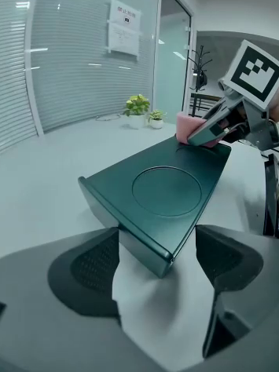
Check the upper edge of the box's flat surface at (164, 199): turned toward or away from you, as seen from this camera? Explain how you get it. Normal (right, down, forward): x=-0.05, y=-0.73, z=-0.69
Result: Away.
